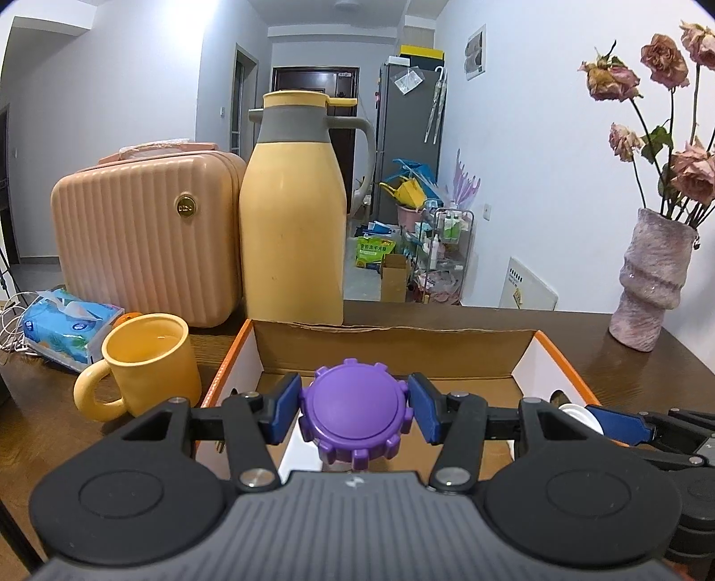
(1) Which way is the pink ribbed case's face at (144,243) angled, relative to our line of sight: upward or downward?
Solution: Downward.
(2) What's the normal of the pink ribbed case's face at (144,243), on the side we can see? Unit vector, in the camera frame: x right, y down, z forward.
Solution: (0.06, 0.41, -0.91)
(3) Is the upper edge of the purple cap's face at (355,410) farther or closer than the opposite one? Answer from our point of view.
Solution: Farther.
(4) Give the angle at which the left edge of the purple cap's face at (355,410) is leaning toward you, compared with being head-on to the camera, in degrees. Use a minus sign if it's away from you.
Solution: 0
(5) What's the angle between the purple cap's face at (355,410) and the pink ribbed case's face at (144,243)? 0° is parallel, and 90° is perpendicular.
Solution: 71°.
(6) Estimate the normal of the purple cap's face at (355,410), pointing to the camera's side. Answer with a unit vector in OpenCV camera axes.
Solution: (0.01, -0.73, -0.69)
